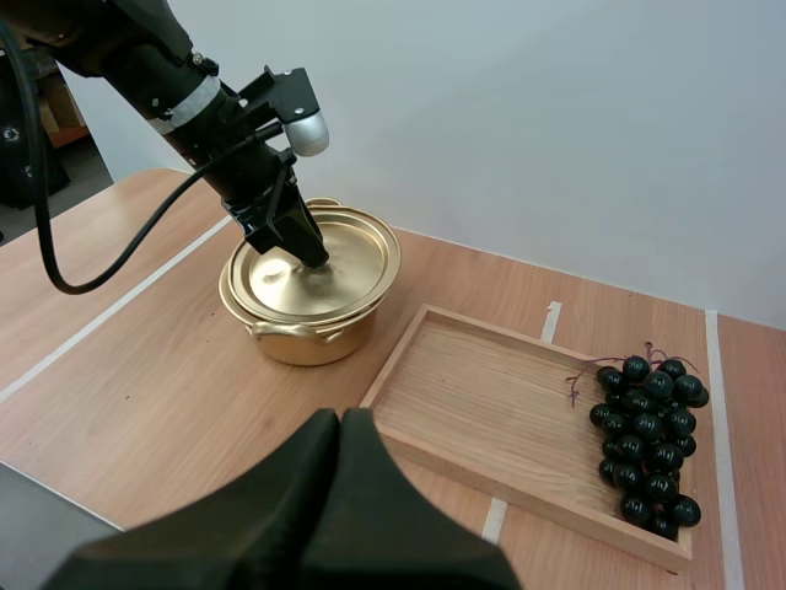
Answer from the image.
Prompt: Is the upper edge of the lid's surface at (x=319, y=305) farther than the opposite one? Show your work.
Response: Normal (right, down, forward): (0.00, -0.72, -0.69)
Result: Yep.

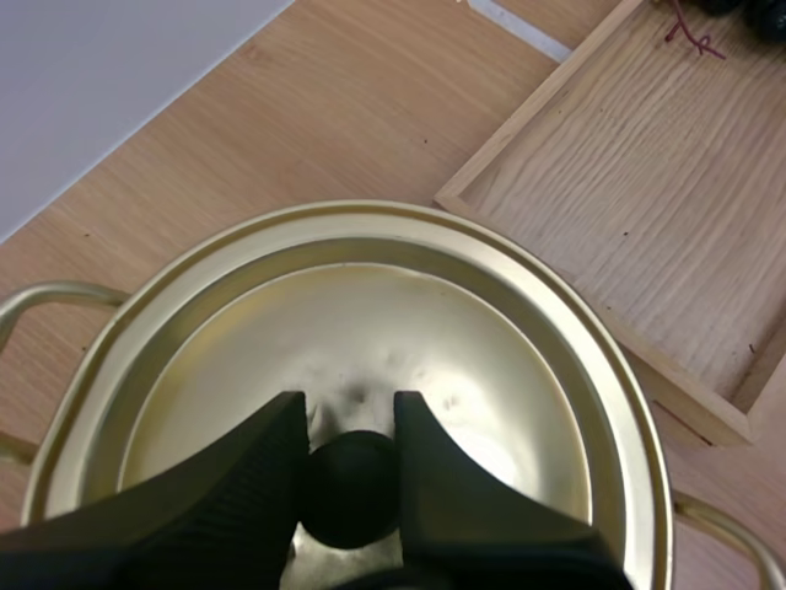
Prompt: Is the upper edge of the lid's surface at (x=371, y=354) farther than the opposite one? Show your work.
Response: Normal (right, down, forward): (-0.02, -0.27, -0.96)
Result: Yep.

